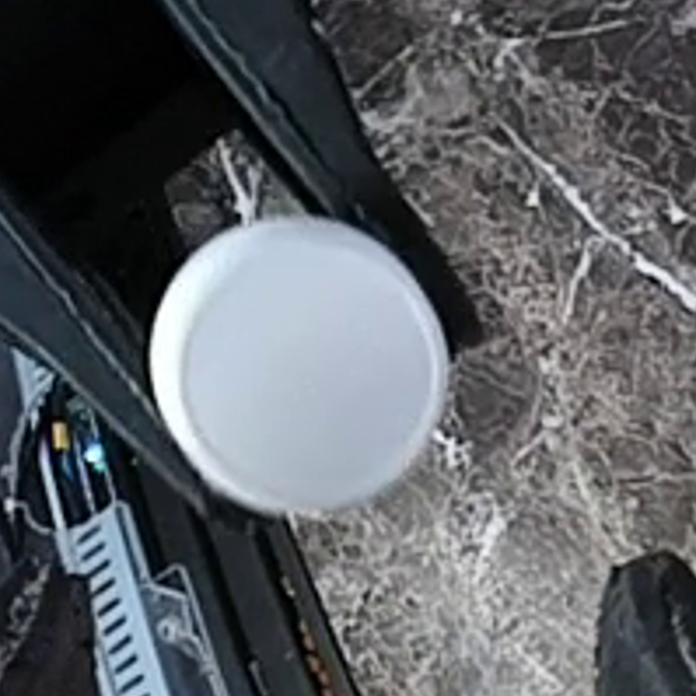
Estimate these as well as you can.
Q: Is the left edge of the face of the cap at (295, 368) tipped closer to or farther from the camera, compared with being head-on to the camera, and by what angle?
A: Closer to the camera by 5°
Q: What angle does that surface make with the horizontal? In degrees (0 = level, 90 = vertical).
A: 48°
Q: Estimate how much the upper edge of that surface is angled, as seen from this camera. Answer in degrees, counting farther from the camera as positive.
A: -4
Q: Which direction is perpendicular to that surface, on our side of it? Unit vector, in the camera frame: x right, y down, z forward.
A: (0.13, 0.05, -0.99)
